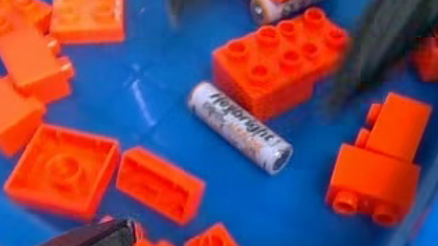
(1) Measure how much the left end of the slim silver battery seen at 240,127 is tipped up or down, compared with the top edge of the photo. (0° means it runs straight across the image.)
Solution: 38° up.
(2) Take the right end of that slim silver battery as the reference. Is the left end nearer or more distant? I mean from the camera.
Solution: More distant.
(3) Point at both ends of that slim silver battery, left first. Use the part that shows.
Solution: 192,90 and 286,164
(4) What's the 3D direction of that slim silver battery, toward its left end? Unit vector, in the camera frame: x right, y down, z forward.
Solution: [-0.69, -0.55, 0.48]
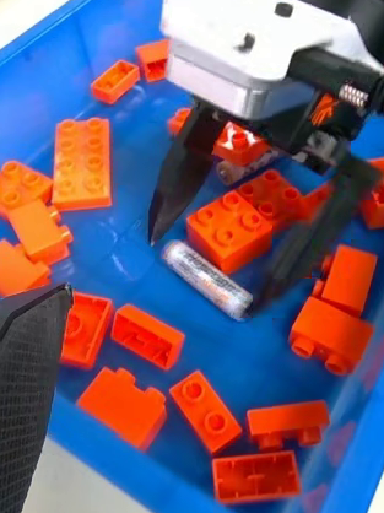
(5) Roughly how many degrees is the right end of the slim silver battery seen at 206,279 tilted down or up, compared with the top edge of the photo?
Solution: 38° down.
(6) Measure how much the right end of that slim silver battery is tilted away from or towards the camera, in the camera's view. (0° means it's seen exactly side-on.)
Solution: 23° towards the camera.
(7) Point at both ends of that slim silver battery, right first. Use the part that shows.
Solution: 248,311 and 164,247
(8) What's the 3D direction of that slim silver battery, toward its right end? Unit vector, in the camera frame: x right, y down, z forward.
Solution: [0.72, 0.54, -0.44]
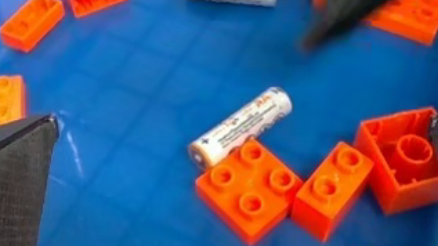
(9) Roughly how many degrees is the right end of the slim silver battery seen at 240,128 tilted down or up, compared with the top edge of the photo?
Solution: 36° up.
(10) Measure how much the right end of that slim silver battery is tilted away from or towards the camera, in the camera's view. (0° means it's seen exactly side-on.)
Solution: 30° away from the camera.
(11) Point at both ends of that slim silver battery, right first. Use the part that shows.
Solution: 287,94 and 194,161
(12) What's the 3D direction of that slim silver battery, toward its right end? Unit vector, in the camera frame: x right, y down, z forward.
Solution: [0.72, -0.51, 0.47]
